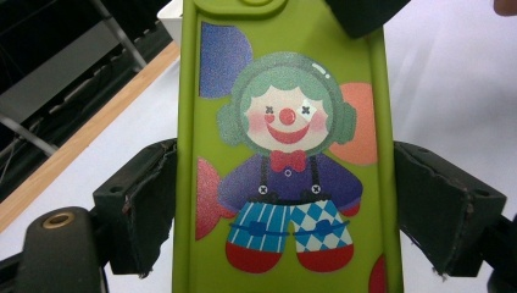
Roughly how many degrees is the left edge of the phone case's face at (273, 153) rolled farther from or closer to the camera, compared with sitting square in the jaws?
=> 0 degrees
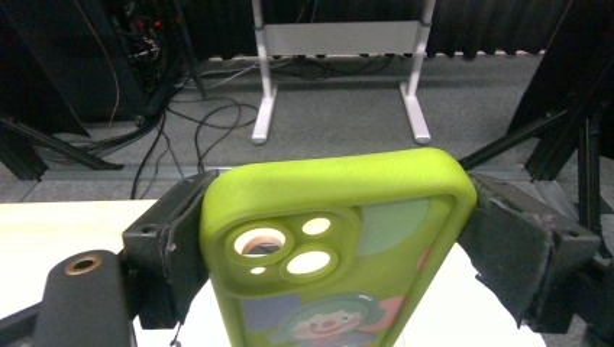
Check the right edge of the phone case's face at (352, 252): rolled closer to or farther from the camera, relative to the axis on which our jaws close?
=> Farther
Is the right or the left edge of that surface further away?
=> Right
